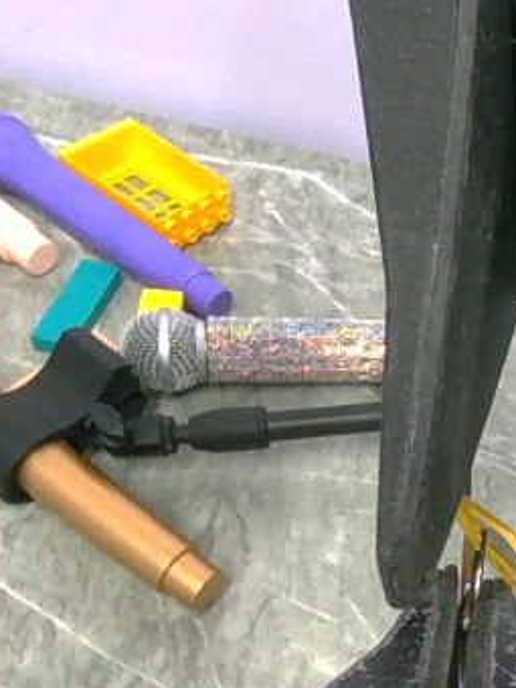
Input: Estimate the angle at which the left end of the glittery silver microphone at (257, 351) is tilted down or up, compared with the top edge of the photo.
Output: Down by 1°
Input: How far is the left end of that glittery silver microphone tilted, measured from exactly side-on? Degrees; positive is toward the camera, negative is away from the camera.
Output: 6
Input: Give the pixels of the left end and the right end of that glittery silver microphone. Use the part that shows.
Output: (122, 353) and (384, 350)
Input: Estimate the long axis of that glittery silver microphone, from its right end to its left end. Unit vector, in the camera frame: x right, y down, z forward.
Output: x=-0.99, y=0.03, z=-0.10
